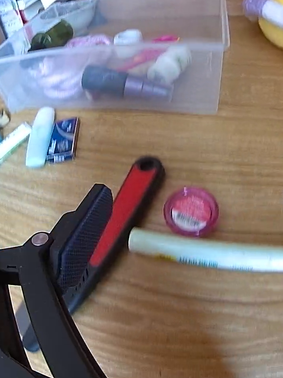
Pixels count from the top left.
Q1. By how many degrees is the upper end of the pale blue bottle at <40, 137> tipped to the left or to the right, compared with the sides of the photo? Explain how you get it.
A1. Ends: upper <48, 106>; lower <33, 169>
Result: 14° right

